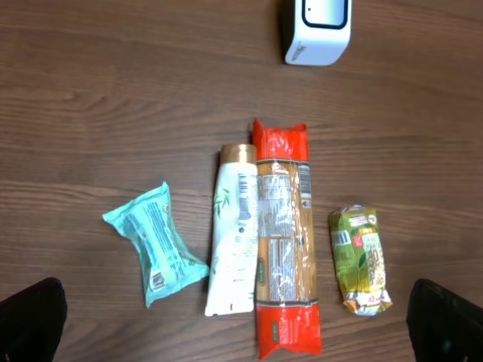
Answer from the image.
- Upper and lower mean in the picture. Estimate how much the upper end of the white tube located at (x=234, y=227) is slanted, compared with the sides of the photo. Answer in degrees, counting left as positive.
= -4
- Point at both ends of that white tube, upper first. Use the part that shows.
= (x=239, y=144) and (x=229, y=316)
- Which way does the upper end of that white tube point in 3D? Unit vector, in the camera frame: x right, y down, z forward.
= [0.06, -0.99, 0.16]
